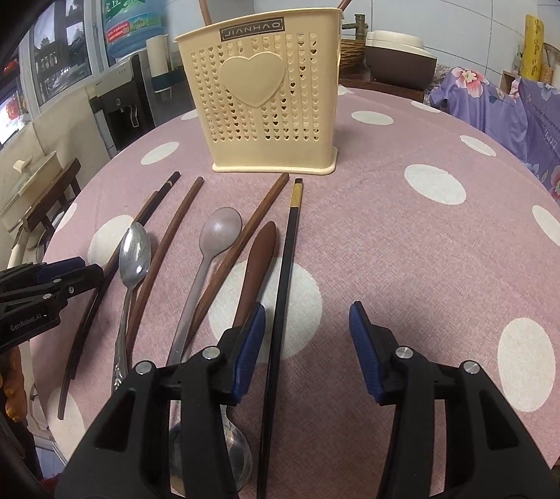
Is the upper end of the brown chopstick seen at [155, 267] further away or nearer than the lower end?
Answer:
further away
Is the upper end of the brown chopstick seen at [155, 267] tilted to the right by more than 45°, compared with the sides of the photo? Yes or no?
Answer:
no
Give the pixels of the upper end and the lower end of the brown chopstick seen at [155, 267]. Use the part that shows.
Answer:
[201, 177] and [124, 363]
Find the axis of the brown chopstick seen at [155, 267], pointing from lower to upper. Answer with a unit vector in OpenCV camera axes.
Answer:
[0.11, -0.78, 0.61]
